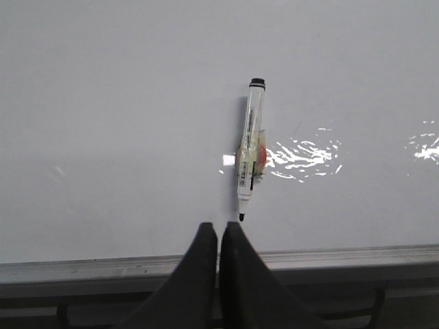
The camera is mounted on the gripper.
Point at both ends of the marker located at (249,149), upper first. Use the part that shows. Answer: (257,78) and (241,221)
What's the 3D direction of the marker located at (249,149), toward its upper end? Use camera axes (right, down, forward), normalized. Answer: x=0.11, y=-0.99, z=-0.02
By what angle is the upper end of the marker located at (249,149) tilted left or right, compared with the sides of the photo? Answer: right by 6 degrees
